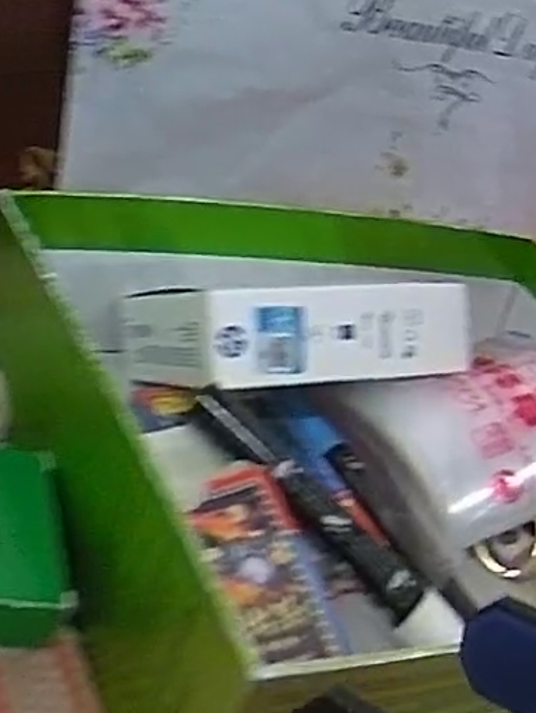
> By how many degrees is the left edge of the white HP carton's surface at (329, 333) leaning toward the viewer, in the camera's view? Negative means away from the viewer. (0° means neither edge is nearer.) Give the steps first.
Normal (right, down, forward): (0.52, 0.00, -0.85)
Result: 35
